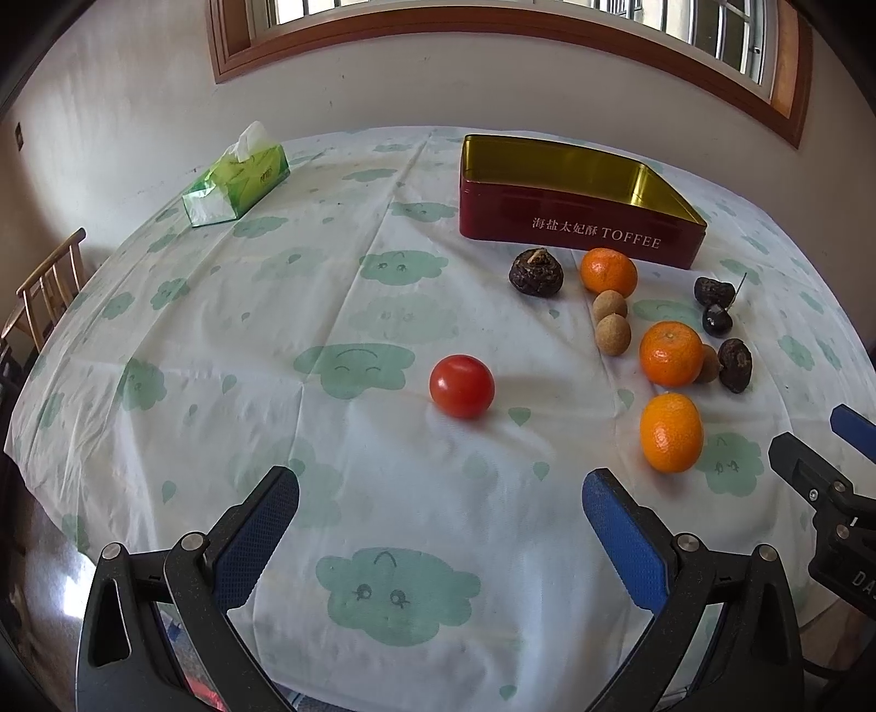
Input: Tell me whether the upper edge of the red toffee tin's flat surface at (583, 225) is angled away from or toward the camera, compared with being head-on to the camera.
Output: toward
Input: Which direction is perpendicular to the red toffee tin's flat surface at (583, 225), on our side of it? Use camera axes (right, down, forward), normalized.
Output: [-0.08, 0.74, -0.67]
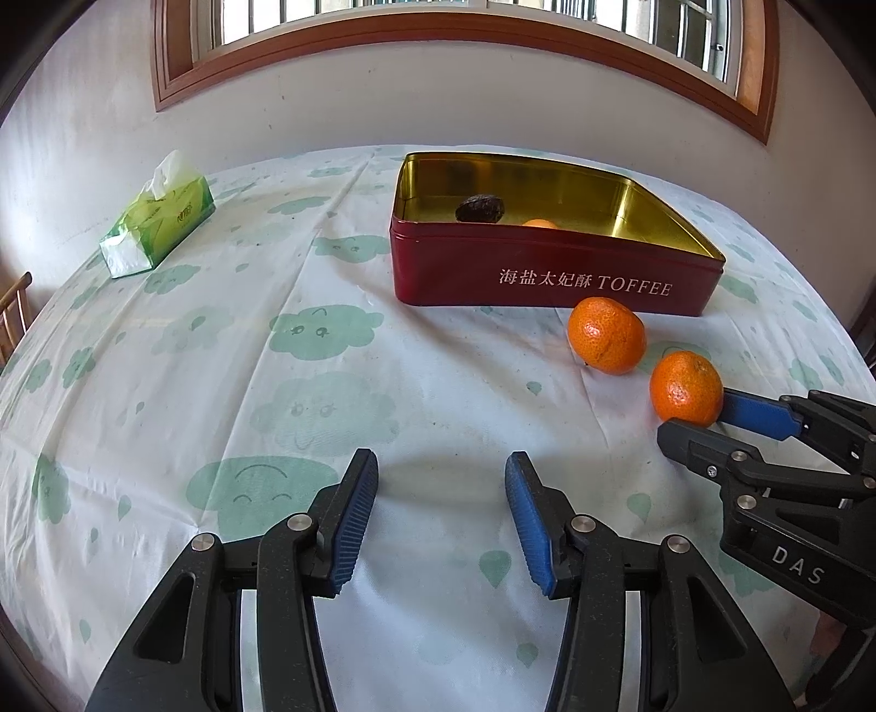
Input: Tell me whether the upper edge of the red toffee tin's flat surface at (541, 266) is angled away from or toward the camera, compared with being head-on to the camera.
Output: toward
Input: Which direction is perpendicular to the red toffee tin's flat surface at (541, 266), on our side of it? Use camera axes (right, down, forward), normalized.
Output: [0.03, 0.71, -0.70]
